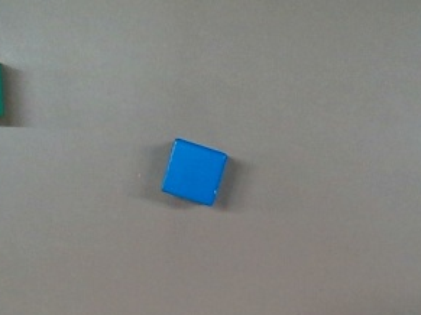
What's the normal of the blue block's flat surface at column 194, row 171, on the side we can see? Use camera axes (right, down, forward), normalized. (-0.03, 0.01, -1.00)
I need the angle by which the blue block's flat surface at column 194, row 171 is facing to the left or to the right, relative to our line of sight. 3 degrees to the left
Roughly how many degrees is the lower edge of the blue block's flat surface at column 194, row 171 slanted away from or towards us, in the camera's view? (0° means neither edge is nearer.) 2 degrees away from us
